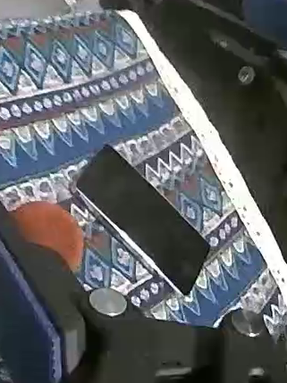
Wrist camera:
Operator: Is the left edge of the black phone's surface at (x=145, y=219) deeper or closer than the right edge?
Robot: Closer
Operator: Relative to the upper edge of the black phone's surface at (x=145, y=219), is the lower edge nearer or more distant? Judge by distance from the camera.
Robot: Nearer
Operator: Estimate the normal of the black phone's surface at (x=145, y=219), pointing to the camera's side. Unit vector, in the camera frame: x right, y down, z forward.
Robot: (0.58, -0.48, -0.67)
